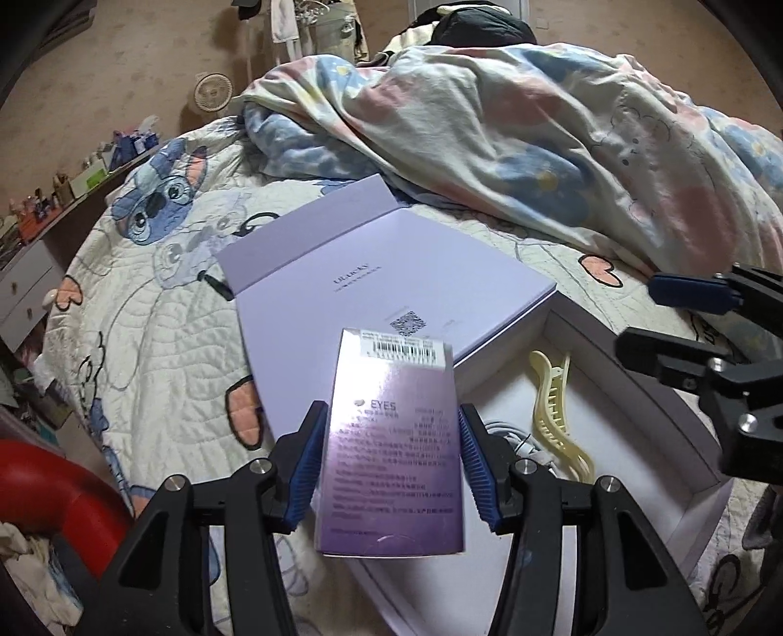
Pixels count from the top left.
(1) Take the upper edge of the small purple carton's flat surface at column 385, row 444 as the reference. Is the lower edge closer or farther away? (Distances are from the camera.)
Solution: Closer
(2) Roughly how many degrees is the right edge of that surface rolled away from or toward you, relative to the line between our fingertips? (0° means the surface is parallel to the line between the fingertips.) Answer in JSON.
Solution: {"direction": "away", "degrees": 8}
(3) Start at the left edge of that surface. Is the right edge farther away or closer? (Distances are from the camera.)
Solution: Farther away
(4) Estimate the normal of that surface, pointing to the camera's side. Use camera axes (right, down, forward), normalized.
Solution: (0.16, -0.70, -0.70)
